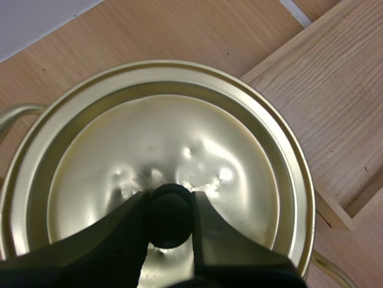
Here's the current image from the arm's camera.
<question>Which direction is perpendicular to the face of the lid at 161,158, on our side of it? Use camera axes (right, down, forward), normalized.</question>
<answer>(0.07, -0.05, -1.00)</answer>
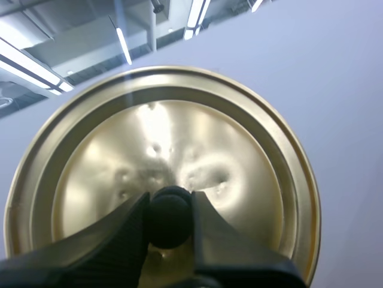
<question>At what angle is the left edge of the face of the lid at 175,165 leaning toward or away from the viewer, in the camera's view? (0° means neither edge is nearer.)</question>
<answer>4 degrees away from the viewer</answer>
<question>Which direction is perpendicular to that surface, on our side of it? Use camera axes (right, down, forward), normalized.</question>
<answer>(0.01, -0.15, -0.99)</answer>
